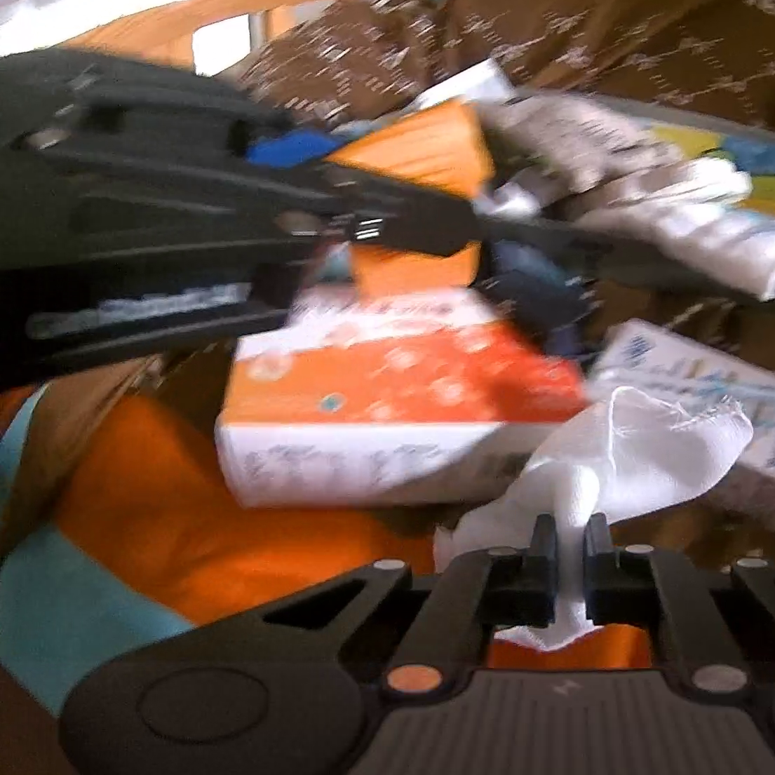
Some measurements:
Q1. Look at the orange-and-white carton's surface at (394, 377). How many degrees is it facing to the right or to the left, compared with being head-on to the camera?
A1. 5° right

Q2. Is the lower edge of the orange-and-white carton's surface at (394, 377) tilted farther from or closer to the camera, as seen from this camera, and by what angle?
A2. 44° closer

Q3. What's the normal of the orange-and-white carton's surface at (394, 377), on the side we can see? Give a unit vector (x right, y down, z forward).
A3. x=0.06, y=-0.69, z=-0.73

